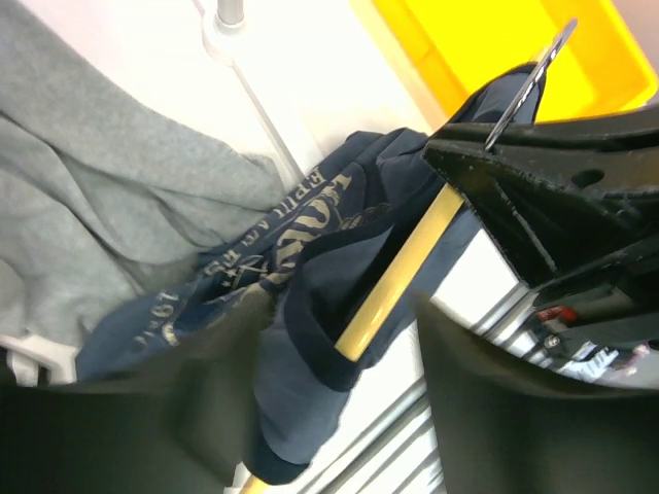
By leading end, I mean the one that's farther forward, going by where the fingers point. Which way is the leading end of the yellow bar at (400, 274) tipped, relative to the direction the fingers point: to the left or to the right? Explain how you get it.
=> Ends: upper (457, 191); lower (344, 355)
Axis, lower to upper (right, down, forward): [0.58, -0.81, 0.12]
Fingers: [0.02, -0.76, 0.65]
Result: Right
